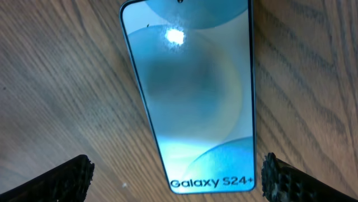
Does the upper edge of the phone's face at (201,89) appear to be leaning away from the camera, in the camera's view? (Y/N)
N

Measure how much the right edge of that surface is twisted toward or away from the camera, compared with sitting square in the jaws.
toward by 7°

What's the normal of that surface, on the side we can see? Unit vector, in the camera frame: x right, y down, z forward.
(-0.12, 0.41, -0.90)

